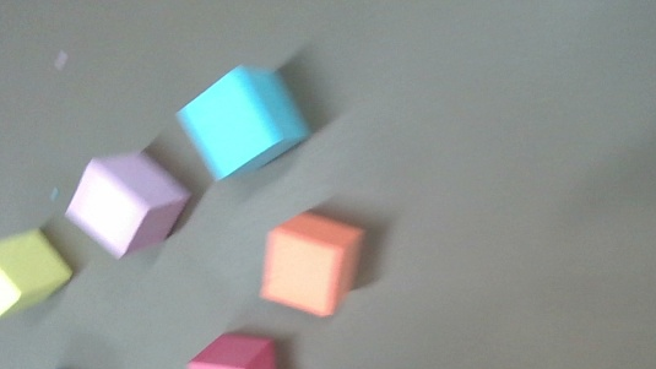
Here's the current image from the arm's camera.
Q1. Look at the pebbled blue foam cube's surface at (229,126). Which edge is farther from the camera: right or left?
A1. the left edge

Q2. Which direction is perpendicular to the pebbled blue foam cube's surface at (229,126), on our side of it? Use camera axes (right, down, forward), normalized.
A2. (-0.34, 0.16, -0.93)

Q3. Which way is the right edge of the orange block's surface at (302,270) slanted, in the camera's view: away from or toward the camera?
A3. toward the camera

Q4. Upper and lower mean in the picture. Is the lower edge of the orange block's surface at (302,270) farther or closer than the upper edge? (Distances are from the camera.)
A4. farther

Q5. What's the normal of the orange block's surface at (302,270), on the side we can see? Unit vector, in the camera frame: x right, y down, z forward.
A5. (-0.36, 0.13, -0.93)

